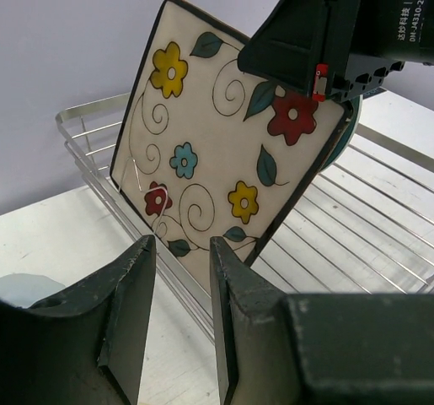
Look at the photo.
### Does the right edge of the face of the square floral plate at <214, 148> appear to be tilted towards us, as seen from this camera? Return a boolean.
true

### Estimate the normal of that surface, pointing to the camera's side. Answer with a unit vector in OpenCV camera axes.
[-0.63, 0.12, -0.77]

